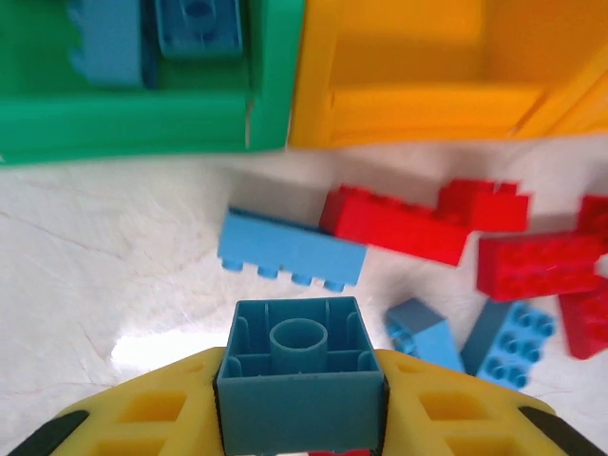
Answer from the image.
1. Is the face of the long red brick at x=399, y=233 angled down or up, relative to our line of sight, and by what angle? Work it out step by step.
Normal (right, down, forward): [0.19, 0.16, -0.97]
Result: Down by 11°.
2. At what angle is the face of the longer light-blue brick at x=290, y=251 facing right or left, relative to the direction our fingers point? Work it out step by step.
Normal (right, down, forward): [0.19, 0.17, -0.97]
Fingers: [-0.02, -0.44, 0.90]
Result: Right by 10°.
